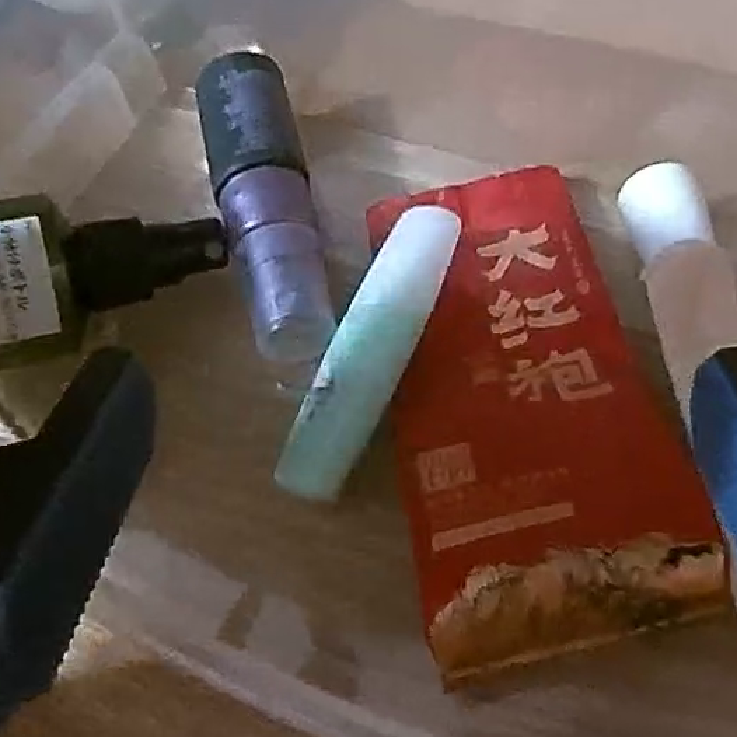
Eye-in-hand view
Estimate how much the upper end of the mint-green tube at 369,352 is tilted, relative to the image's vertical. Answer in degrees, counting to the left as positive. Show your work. Ends: upper 442,206; lower 295,496
Result: -27
